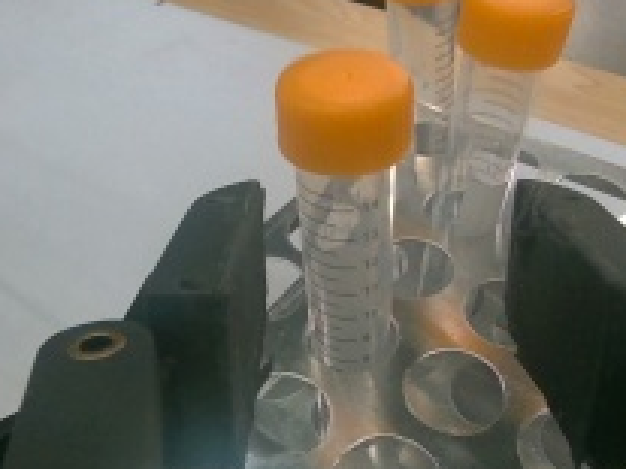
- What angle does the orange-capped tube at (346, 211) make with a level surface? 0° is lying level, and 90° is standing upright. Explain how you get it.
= Ends: upper (339, 52); lower (354, 367)
Axis, lower to upper (right, down, forward): x=-0.07, y=-0.75, z=-0.66
Up: x=-0.05, y=-0.73, z=-0.68
Result: 88 degrees.
